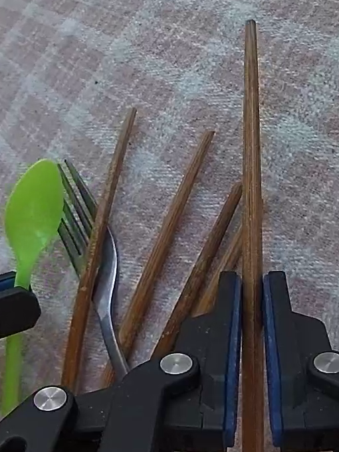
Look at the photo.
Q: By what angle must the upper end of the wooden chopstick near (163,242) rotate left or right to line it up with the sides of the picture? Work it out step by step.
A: Ends: upper (210,129); lower (119,356)
Result: turn it left by 22°
